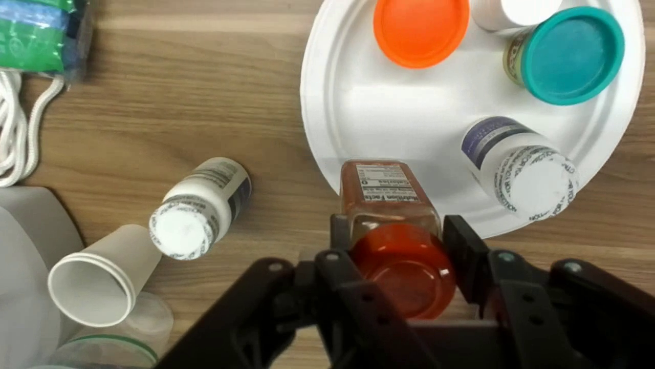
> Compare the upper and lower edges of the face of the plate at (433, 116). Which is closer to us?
upper
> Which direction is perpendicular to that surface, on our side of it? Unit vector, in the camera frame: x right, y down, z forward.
x=-0.07, y=0.34, z=-0.94
